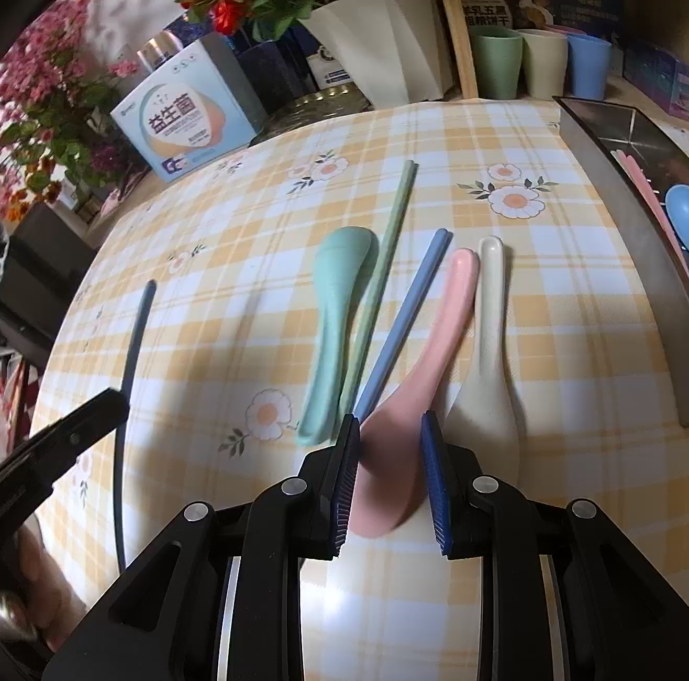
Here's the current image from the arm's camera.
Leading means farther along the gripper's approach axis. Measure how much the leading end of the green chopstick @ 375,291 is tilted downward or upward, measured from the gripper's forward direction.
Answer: Up by 51 deg
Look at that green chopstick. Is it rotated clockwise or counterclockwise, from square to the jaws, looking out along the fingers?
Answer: CW
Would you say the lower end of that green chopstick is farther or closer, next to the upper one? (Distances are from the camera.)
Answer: Closer
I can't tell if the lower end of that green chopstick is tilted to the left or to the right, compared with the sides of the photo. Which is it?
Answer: Left
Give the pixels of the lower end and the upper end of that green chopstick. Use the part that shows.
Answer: 341,423 and 412,160
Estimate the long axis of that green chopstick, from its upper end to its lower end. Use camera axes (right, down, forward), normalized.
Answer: [-0.25, 0.88, -0.40]
